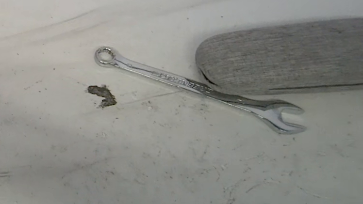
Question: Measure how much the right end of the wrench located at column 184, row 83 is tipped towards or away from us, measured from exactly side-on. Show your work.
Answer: Ends: right column 308, row 125; left column 94, row 53
Axis, left to right (right, down, forward): x=0.93, y=0.36, z=0.01
Result: 0°

